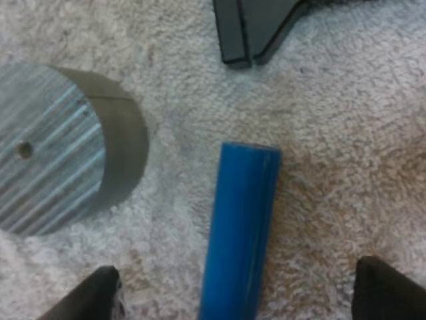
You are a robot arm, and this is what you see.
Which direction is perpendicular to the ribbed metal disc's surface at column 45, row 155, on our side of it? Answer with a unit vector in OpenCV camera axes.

(-0.24, 0.08, -0.97)

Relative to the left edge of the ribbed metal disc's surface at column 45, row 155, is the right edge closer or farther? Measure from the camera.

Closer.

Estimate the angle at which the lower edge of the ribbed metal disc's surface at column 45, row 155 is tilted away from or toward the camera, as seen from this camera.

Away by 5°.

